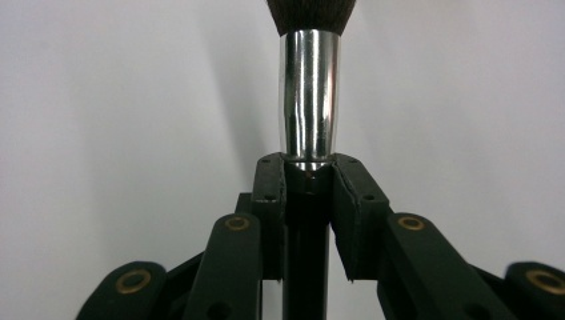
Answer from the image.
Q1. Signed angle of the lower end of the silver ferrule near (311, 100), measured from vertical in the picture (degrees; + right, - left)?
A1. -5

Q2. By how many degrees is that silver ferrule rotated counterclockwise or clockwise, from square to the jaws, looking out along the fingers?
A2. clockwise by 4 deg

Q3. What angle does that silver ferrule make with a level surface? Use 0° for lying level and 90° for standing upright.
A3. 17 deg

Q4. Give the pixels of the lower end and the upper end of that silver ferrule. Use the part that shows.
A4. (305, 165) and (317, 30)

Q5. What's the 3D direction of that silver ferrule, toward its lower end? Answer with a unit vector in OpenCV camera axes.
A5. [-0.08, 0.99, 0.10]

